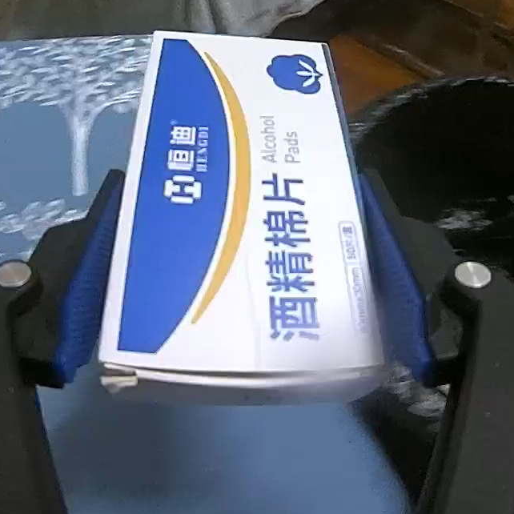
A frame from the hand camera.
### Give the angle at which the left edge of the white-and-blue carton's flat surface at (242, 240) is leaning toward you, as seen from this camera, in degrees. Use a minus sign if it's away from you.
7

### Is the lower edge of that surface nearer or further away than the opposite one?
Nearer.

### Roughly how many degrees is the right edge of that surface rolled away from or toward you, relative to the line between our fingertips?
6 deg away.

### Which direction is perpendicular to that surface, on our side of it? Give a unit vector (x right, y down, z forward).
[0.13, -0.44, -0.89]

